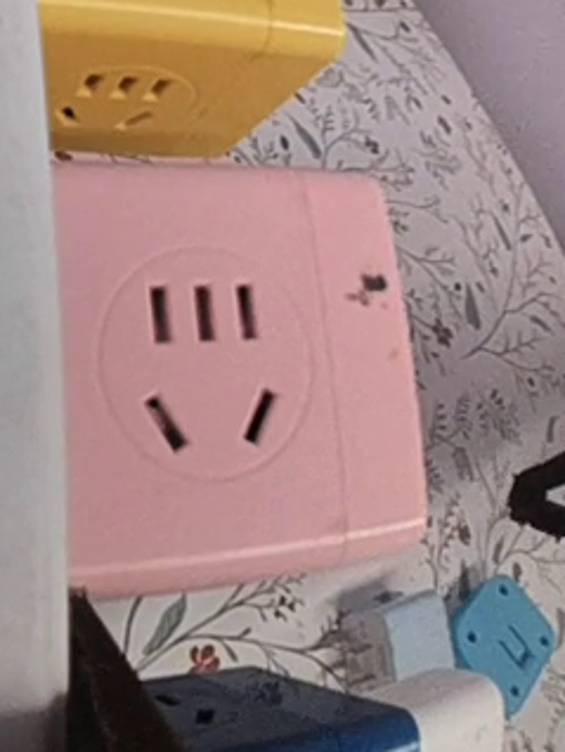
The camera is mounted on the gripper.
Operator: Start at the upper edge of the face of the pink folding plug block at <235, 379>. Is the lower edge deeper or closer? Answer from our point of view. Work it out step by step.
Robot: Normal (right, down, forward): [0.47, -0.14, -0.87]
Result: Closer.
